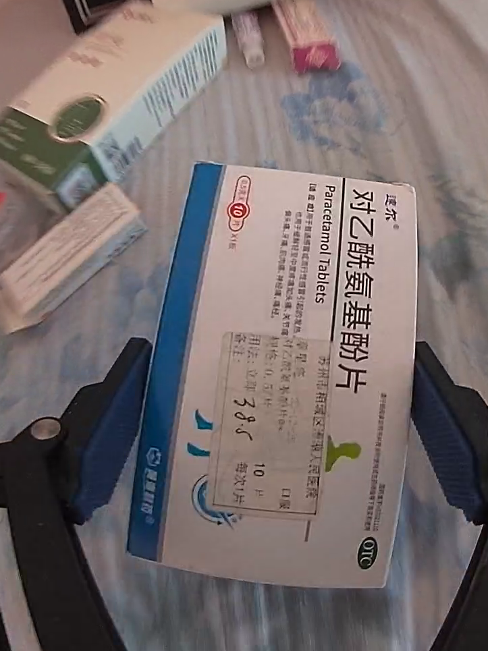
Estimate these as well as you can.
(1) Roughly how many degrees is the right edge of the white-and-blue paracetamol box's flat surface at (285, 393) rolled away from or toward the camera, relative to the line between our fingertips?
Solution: 2 degrees away
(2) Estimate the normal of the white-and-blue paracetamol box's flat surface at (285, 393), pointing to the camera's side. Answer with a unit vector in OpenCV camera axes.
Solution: (-0.02, -0.21, -0.98)
